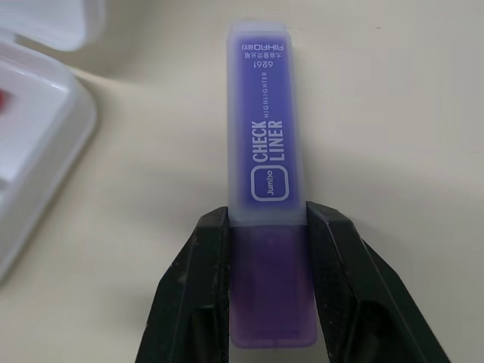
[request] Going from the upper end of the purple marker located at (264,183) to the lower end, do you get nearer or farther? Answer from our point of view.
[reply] nearer
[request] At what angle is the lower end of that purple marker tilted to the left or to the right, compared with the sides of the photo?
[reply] 3° right
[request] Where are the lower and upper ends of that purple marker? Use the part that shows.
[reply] (273,347) and (255,21)
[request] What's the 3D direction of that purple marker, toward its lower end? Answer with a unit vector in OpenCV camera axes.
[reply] x=0.03, y=0.97, z=-0.23
